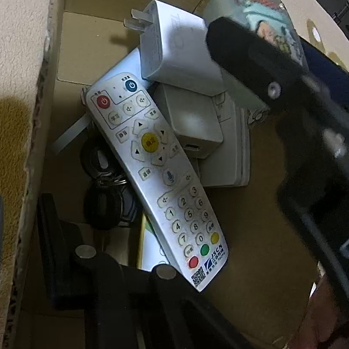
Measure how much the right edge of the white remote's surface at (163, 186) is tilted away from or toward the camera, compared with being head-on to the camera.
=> 37° away
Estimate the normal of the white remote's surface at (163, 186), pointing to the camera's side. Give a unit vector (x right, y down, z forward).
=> (0.63, -0.16, -0.76)
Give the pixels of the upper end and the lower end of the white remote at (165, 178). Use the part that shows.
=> (104, 76) and (210, 285)
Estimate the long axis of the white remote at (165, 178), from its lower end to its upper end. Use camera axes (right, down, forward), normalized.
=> (-0.48, -0.85, -0.22)
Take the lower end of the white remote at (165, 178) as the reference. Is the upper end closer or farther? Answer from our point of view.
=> Closer
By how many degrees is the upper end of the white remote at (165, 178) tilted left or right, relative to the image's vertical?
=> 27° left
